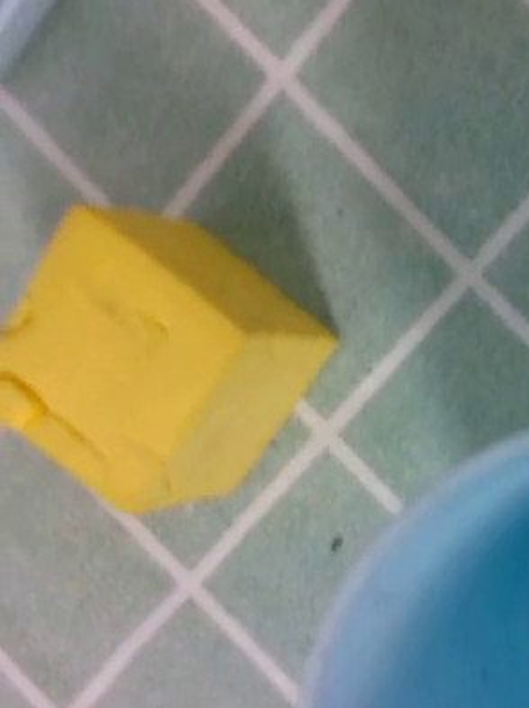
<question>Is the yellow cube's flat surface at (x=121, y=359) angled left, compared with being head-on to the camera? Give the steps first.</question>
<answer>Normal (right, down, forward): [-0.32, 0.00, -0.95]
Result: Yes.</answer>
